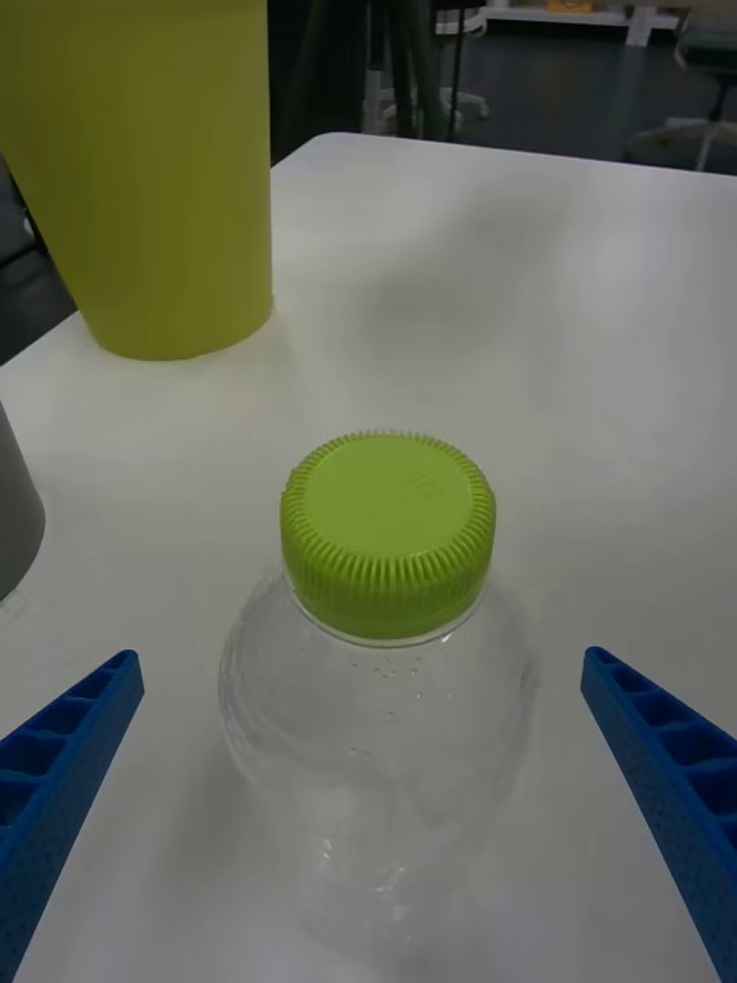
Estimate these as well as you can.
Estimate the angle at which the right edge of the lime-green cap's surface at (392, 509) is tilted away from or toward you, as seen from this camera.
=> 2° away from me
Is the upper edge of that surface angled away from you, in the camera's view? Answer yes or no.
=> yes
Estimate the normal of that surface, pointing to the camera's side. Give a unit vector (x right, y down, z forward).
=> [-0.01, -0.68, -0.73]
